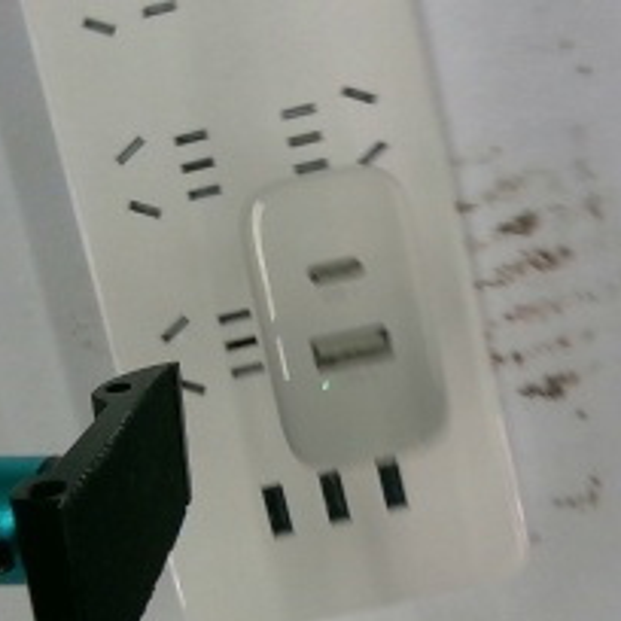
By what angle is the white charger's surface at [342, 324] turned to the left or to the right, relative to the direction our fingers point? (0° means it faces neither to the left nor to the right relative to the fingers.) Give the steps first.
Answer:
Normal (right, down, forward): x=-0.05, y=-0.01, z=-1.00
Fingers: x=0.04, y=-0.23, z=0.97
Result: 0 deg
